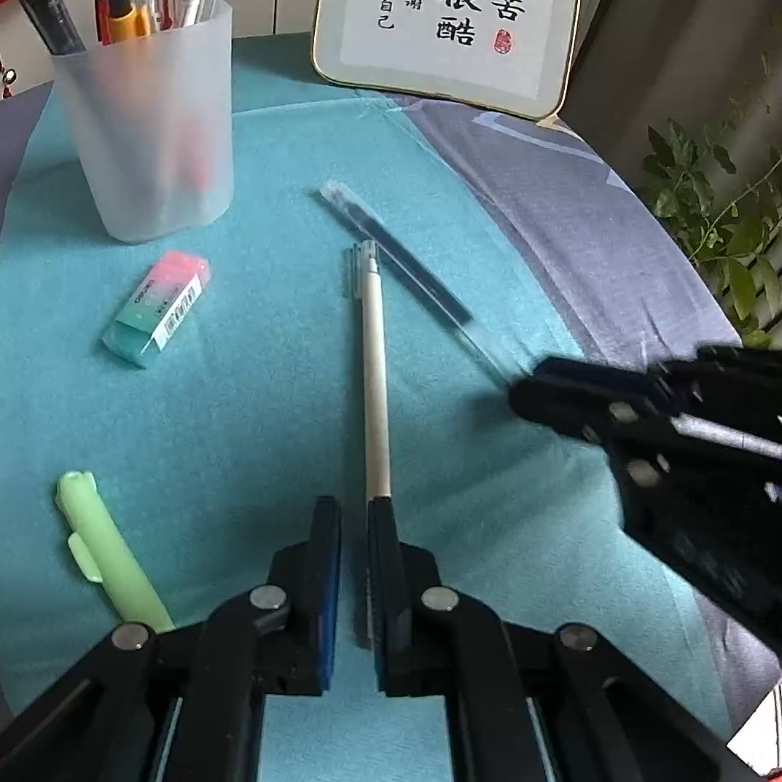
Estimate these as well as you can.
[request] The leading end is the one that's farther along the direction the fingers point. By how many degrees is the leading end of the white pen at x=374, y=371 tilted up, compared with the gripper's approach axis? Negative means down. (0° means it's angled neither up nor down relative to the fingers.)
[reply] 49
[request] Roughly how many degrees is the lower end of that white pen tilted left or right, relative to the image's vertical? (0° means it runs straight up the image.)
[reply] right by 3 deg
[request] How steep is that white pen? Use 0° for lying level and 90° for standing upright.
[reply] 0 deg
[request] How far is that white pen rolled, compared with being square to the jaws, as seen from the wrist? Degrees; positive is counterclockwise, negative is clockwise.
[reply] 2
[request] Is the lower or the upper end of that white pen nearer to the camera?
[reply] lower
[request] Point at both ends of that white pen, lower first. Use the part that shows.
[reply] x=379, y=502 and x=368, y=240
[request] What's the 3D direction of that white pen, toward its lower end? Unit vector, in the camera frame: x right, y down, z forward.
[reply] (0.05, 0.89, -0.45)
